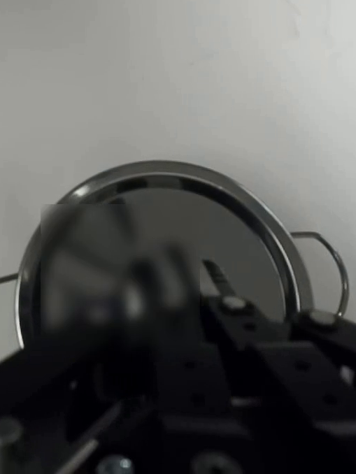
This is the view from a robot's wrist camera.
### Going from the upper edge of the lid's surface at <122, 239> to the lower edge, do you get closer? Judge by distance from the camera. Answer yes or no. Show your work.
Normal (right, down, forward): [0.21, -0.22, -0.95]
Result: yes

